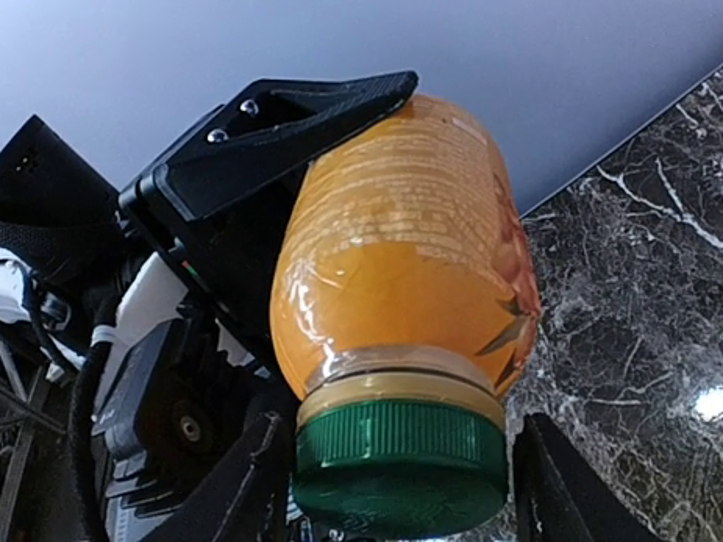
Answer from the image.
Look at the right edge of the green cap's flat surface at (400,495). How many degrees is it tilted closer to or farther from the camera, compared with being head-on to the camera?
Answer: 4 degrees closer.
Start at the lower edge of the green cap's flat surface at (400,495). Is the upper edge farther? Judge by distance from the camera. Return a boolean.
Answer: False
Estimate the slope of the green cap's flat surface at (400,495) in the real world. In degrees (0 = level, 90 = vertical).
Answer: 77 degrees.
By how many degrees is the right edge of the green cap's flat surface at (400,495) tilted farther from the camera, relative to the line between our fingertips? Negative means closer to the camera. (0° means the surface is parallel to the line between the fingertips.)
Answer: -1
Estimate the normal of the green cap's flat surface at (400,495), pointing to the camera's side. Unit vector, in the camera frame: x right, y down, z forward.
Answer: [-0.10, 0.56, -0.82]
